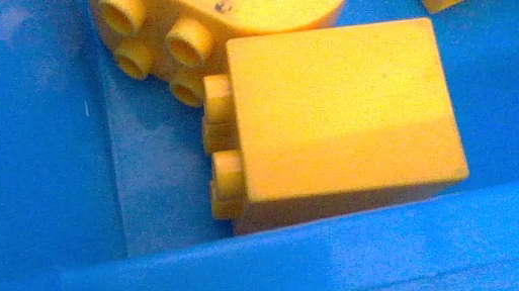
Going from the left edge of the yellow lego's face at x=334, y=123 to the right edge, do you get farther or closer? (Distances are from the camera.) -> farther
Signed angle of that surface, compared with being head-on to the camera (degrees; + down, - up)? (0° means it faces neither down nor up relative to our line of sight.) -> -27
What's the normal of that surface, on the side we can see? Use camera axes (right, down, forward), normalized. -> x=0.15, y=-0.40, z=-0.90
